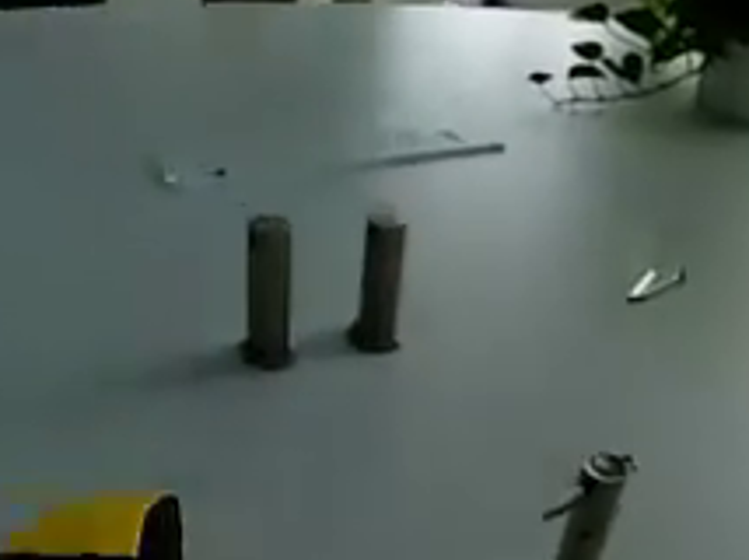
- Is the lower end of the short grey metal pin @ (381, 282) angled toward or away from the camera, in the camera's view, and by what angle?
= 29° away.
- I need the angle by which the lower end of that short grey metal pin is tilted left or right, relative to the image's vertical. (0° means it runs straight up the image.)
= 6° left.
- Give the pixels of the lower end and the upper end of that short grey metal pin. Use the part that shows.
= (374, 352) and (388, 211)
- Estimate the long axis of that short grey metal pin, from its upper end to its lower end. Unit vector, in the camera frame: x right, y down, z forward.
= [-0.09, 0.88, 0.47]
